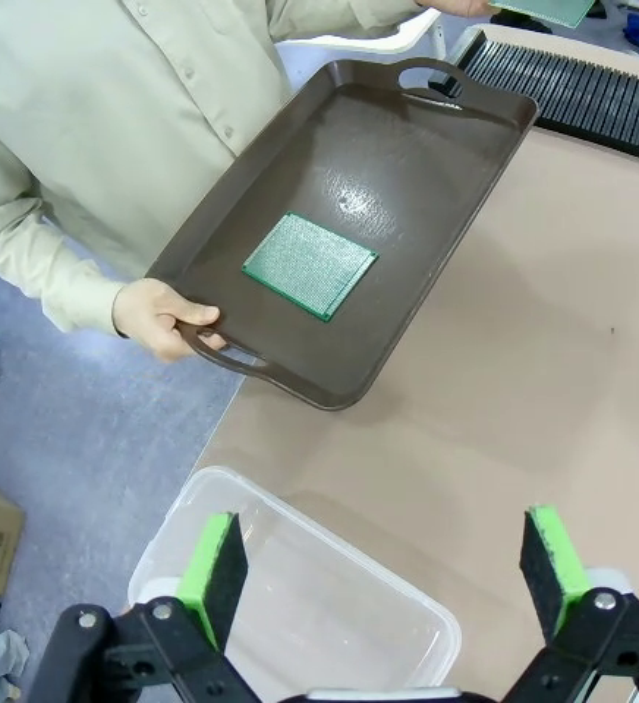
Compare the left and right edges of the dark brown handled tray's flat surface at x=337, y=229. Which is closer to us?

the right edge

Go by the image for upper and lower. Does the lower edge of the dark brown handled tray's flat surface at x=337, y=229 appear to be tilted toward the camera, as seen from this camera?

yep

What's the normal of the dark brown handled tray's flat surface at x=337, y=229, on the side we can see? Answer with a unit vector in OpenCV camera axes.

(-0.37, -0.38, -0.85)

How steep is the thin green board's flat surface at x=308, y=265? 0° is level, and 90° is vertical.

4 degrees

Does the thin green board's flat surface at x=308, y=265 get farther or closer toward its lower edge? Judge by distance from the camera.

closer

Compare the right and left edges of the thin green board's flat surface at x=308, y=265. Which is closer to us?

the right edge

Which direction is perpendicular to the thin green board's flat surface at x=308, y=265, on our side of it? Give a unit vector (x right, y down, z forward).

(-0.35, -0.40, -0.85)

